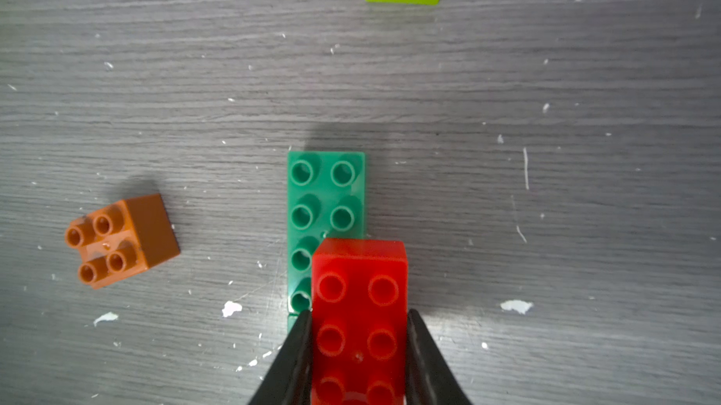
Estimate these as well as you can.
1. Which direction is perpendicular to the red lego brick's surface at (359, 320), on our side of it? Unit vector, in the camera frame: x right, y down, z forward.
[-0.05, 0.14, -0.99]
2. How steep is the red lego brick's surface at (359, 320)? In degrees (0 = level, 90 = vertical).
6 deg.
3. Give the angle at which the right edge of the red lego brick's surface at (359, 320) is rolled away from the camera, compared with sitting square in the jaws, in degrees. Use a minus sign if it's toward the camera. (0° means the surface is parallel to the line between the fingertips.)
-2
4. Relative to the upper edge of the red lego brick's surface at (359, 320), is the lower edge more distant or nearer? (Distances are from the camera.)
More distant.
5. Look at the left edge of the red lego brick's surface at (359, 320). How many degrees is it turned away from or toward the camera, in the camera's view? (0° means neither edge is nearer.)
3 deg away from the camera.
